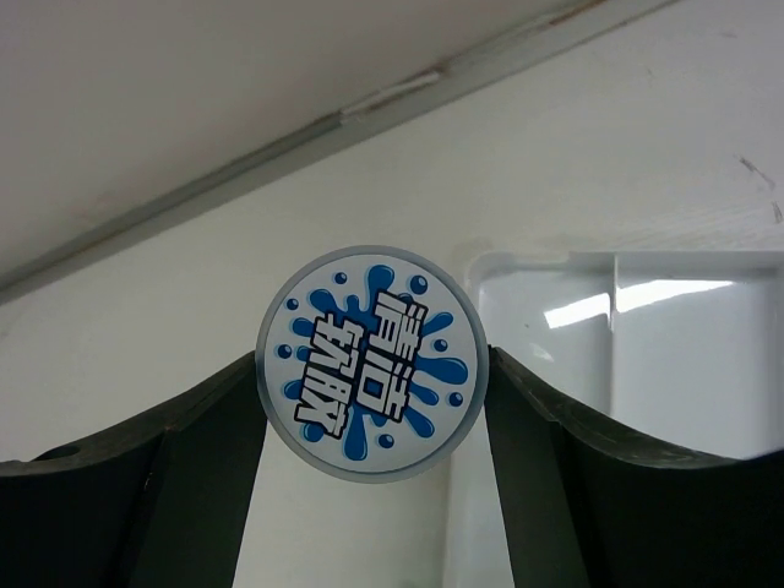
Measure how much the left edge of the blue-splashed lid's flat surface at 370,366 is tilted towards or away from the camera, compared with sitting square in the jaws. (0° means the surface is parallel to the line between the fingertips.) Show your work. Normal (right, down, forward): (-0.10, -0.03, -1.00)
Line between the fingertips: (1.00, -0.01, -0.01)
Result: 5 deg away from the camera
